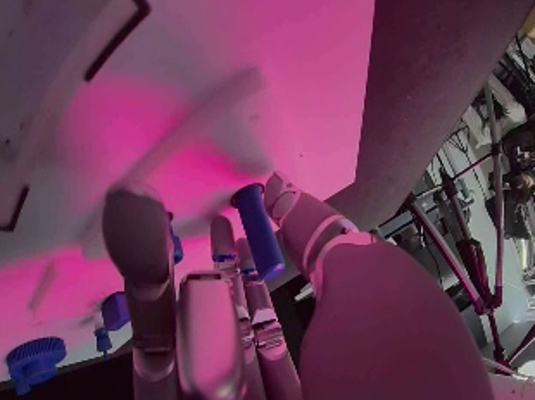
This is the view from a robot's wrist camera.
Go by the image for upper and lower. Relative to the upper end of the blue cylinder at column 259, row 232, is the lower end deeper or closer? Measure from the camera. closer
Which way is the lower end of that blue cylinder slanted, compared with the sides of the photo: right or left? right
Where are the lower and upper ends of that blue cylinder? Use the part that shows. column 273, row 275 and column 244, row 188
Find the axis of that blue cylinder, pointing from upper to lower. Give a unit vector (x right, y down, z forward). x=0.36, y=0.83, z=-0.42
